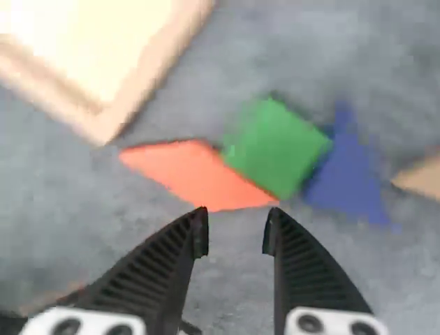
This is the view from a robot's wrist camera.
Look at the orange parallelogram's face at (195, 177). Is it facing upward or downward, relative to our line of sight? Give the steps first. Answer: Normal (right, down, forward): (-0.07, 0.43, -0.90)
Result: downward
